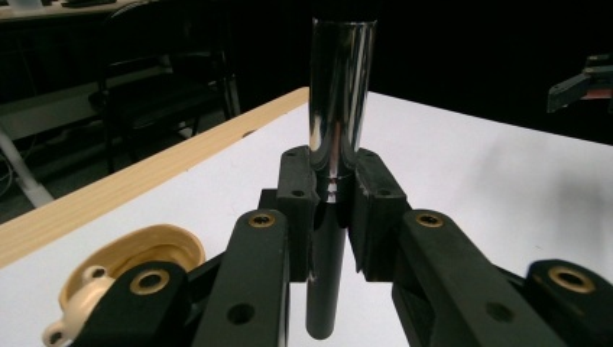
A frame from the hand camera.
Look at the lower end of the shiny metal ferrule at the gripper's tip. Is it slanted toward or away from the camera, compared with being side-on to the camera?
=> Away.
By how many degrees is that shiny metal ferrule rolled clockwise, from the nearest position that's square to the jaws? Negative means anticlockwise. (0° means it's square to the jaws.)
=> 1
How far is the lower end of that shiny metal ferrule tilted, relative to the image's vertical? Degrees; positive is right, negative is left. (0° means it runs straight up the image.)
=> -4
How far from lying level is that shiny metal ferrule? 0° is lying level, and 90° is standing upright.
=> 87 deg.
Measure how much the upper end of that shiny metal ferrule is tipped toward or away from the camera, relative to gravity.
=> Away by 3 deg.
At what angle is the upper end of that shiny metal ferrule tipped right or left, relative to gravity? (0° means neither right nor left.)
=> Left by 1 deg.
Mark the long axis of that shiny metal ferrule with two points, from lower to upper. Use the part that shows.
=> (331, 203) and (342, 19)
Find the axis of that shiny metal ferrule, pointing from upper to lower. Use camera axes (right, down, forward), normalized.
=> x=-0.01, y=0.85, z=0.53
